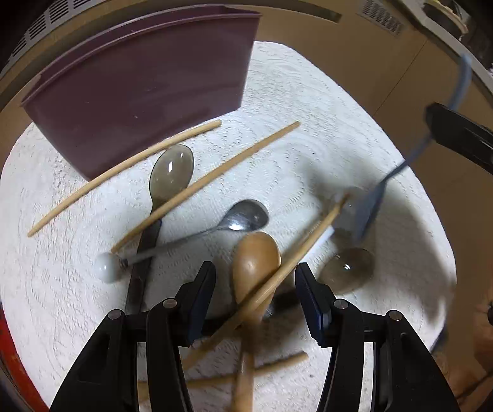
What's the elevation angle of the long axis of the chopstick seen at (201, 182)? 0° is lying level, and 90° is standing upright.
2°
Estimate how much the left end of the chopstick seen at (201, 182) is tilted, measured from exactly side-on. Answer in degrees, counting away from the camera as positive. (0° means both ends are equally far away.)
-23
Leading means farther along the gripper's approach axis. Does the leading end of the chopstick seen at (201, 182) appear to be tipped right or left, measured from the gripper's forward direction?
Right
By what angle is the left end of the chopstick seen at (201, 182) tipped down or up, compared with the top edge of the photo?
Down by 34°
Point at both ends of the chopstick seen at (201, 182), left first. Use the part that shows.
(112, 252) and (300, 123)
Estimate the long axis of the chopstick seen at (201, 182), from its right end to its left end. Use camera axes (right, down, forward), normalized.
(-0.73, 0.58, -0.38)
